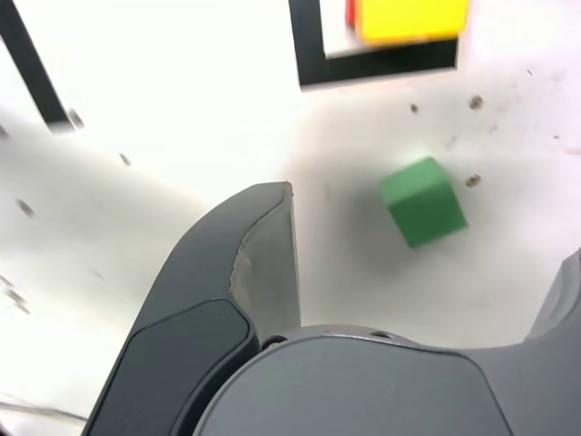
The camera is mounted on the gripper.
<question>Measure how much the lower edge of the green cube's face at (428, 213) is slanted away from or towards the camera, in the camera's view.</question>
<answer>away by 27°</answer>
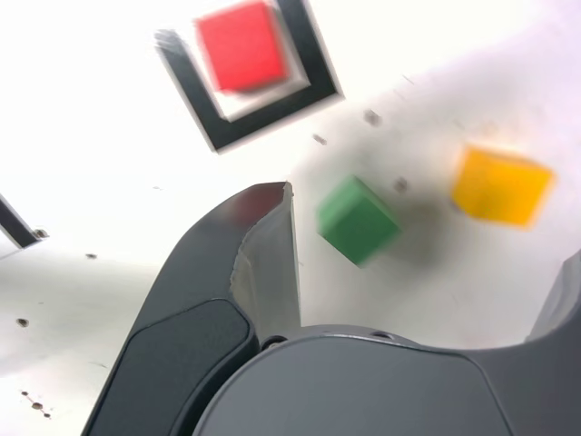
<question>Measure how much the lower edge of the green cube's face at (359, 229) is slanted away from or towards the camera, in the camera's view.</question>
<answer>away by 25°</answer>
